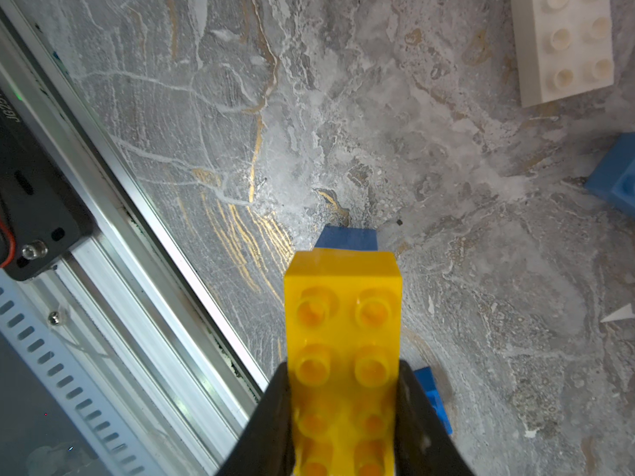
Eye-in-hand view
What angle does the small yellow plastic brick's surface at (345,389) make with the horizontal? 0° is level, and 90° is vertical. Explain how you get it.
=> Normal (right, down, forward): x=-0.12, y=0.18, z=-0.98
Up: x=-0.16, y=0.28, z=-0.94
Result: 7 degrees
